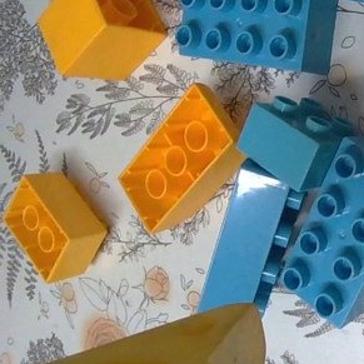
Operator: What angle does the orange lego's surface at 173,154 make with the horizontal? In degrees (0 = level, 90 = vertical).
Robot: 3°
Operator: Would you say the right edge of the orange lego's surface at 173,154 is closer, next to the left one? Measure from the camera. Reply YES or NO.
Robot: YES
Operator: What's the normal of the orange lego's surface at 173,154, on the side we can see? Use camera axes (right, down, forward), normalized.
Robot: x=-0.72, y=0.13, z=-0.68
